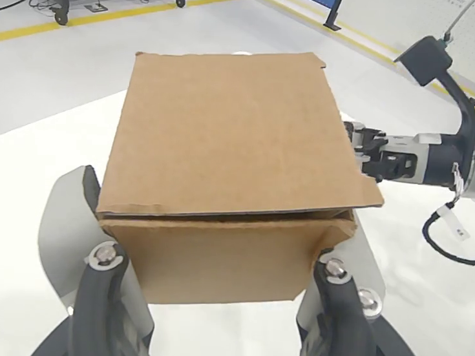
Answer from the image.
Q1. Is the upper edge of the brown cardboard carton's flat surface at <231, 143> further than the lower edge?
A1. yep

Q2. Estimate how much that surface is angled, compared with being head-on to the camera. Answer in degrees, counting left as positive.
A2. -6

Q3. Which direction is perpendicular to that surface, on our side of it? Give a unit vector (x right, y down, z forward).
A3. x=0.09, y=-0.60, z=-0.79

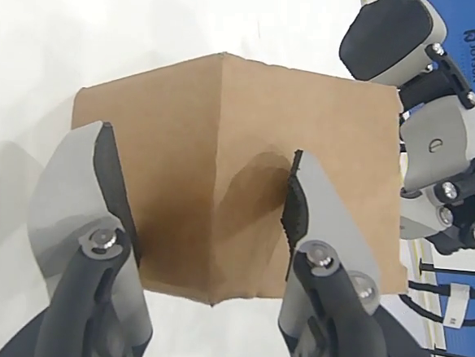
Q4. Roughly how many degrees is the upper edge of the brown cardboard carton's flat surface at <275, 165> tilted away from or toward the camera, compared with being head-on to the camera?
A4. away by 5°

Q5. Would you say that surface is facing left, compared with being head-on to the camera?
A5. nope

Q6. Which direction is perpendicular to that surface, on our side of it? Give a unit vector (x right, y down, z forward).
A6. x=0.49, y=-0.04, z=-0.87

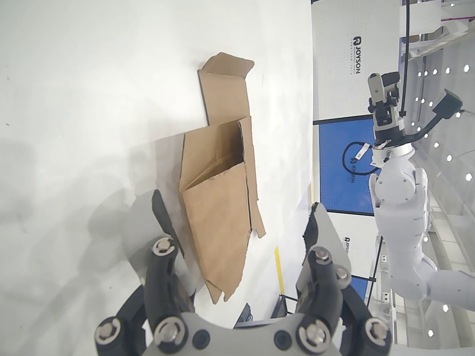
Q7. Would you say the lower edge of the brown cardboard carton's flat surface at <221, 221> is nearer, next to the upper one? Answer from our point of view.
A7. nope

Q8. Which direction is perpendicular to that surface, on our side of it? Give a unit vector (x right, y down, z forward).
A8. x=0.84, y=0.09, z=-0.53

